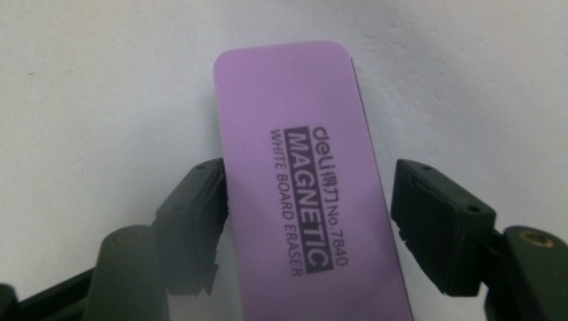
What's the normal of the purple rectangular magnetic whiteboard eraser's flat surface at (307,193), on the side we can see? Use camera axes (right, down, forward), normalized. (0.05, -0.18, -0.98)
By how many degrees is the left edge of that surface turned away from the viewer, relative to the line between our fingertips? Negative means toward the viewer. -2
